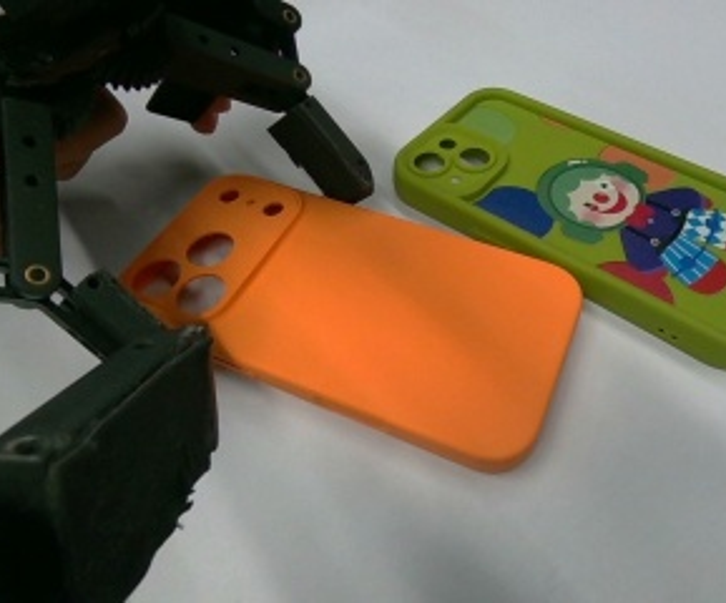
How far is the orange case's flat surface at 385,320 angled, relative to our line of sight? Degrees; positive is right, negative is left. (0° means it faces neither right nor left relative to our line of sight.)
-6
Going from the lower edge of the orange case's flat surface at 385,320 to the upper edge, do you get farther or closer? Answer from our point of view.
Farther.
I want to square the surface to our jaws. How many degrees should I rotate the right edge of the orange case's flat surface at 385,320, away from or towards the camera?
Turn it 2 deg away from the camera.
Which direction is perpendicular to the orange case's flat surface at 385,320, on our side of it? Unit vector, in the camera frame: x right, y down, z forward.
(-0.12, -0.58, -0.81)
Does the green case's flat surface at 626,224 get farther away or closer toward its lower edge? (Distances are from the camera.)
Closer.
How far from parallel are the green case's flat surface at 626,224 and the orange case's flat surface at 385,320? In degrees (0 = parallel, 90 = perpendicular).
1 deg.
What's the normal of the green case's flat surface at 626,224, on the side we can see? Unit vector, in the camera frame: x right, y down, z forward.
(-0.12, -0.59, -0.80)
